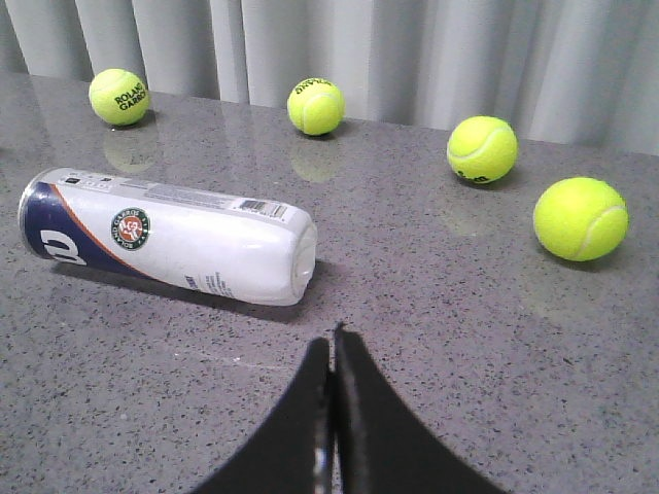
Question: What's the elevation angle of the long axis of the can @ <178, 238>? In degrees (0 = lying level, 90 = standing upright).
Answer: 1°.

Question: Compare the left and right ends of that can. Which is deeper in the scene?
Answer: The left end.

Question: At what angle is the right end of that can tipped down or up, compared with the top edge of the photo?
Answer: 11° down.

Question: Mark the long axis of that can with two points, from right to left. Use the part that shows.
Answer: <314, 266> and <18, 206>

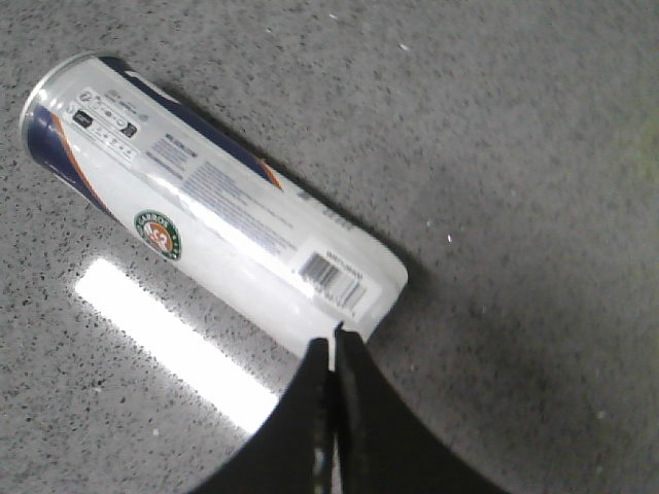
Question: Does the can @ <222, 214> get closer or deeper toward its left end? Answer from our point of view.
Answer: Deeper.

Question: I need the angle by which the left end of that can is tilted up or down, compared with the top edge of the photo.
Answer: 36° up.

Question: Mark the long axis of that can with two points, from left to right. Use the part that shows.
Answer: <40, 80> and <377, 327>

